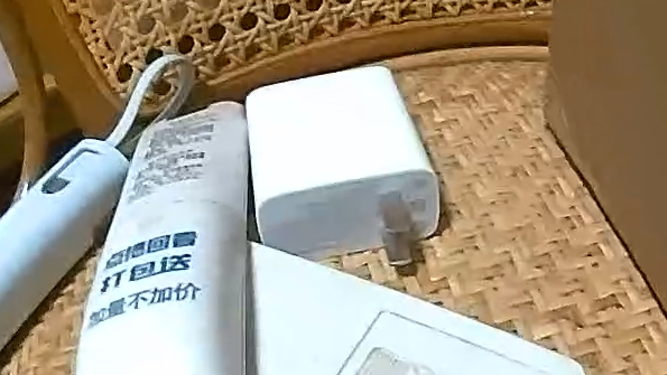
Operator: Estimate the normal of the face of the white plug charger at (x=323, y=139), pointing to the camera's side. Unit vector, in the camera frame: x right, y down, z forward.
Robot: (-0.14, -0.75, -0.64)
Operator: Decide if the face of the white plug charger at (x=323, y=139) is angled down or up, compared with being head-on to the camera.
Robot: Up.
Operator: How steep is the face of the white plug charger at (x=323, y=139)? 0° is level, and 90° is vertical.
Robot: 1°.
